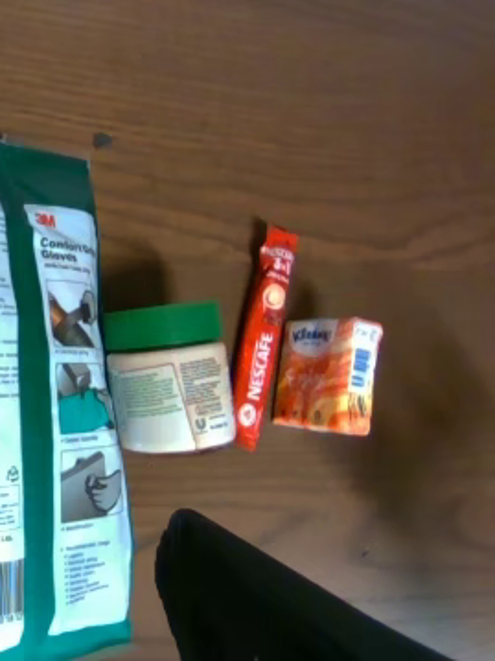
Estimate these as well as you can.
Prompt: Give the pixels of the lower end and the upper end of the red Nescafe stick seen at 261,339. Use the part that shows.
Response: 240,448 and 283,227

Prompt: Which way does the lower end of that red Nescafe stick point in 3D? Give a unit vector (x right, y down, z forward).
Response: [-0.17, 0.97, -0.18]

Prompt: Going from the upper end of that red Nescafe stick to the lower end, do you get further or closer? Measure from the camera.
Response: closer

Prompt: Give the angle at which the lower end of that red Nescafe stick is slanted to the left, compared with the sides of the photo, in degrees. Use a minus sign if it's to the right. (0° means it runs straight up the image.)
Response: 11

